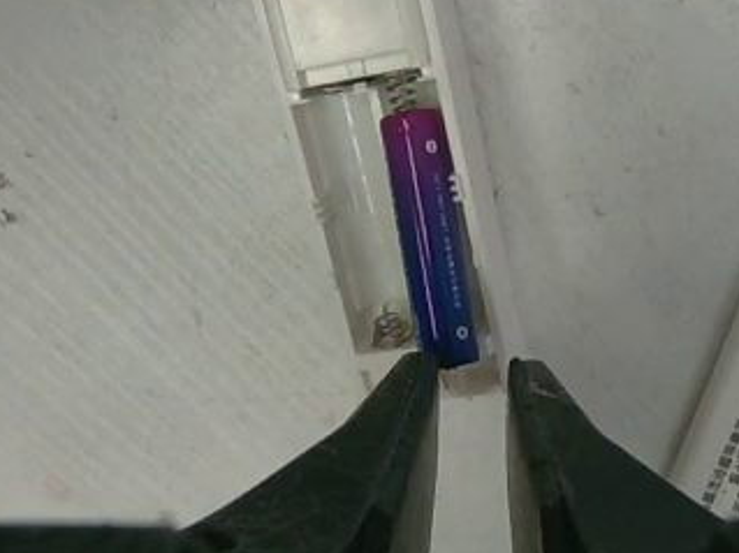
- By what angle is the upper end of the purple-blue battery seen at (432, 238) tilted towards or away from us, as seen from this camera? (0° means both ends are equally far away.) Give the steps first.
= Ends: upper (411, 109); lower (453, 366)
Axis, lower to upper (right, down, forward): x=-0.16, y=-0.98, z=-0.10
Result: 4 degrees towards us
